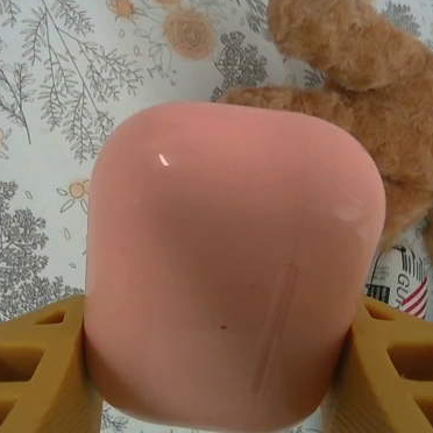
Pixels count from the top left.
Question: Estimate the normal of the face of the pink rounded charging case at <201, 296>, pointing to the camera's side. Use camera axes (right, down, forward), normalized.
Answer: [-0.02, 0.48, -0.88]

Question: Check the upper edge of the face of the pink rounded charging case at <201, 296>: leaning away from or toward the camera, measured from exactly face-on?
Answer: toward

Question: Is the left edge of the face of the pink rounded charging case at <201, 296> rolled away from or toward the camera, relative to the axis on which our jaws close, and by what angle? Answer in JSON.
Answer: {"direction": "away", "degrees": 2}

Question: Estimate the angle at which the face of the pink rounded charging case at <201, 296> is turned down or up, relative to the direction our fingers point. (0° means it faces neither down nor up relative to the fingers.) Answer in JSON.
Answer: {"direction": "up", "degrees": 6}

